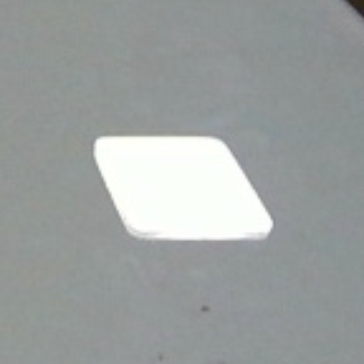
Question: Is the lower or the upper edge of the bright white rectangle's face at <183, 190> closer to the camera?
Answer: The lower edge

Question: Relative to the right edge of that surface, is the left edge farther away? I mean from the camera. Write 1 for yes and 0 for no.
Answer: 0

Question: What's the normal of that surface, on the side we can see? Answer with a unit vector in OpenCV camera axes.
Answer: x=0.23, y=-0.78, z=-0.58

